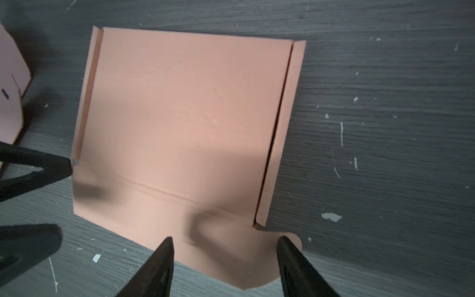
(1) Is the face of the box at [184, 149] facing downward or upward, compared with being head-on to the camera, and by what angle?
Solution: Up by 6°
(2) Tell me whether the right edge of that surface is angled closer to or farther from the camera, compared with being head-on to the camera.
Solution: Closer
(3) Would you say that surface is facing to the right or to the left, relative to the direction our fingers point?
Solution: Left
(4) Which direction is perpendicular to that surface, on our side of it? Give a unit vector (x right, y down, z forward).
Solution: [-0.22, -0.09, -0.97]
